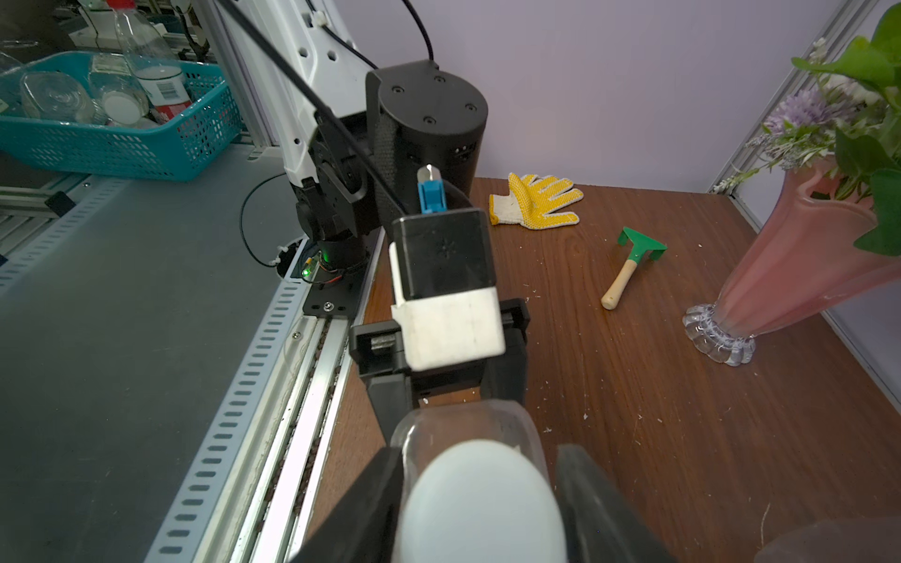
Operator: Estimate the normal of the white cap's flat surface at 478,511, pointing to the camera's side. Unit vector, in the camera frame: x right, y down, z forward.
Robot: [0.02, -0.57, -0.82]
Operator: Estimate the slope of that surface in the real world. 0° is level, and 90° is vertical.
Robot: 6 deg.
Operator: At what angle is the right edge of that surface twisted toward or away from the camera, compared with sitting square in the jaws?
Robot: 3 deg away.
